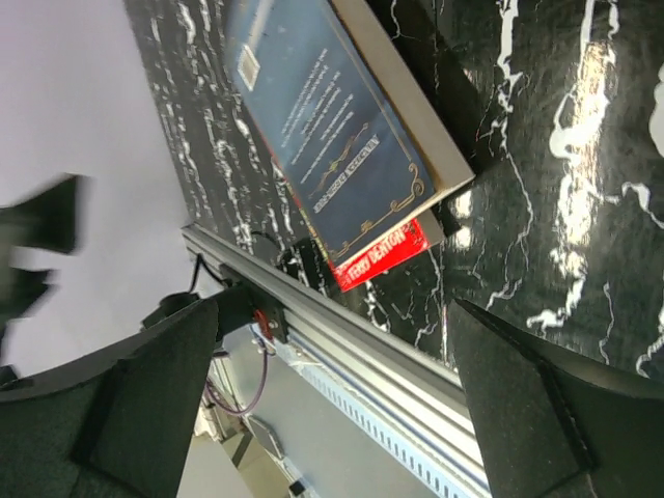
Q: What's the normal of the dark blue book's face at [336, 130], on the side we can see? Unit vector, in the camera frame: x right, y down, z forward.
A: x=-0.79, y=0.36, z=-0.49
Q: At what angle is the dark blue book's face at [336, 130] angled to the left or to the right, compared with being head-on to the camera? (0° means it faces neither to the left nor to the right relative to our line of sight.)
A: 53° to the left
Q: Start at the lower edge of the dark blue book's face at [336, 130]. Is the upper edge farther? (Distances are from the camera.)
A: no
